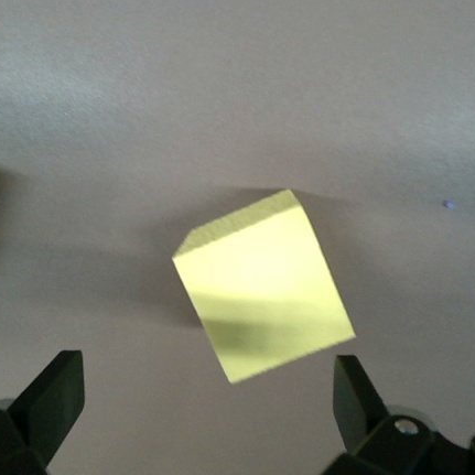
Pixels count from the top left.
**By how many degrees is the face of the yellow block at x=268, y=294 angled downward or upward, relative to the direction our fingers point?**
5 degrees downward.

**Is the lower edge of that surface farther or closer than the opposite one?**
Farther.

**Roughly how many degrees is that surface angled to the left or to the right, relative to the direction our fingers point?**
2 degrees to the left.

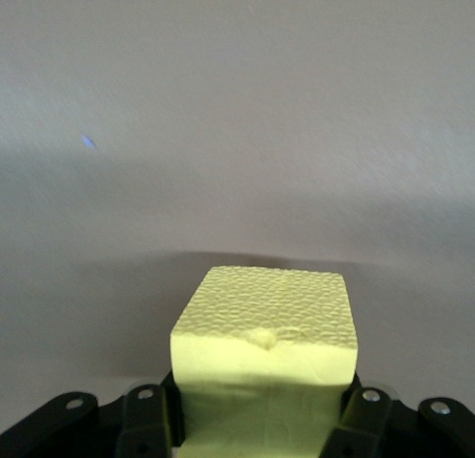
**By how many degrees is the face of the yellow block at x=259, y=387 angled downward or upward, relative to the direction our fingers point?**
11 degrees downward.

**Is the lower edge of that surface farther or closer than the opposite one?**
Farther.

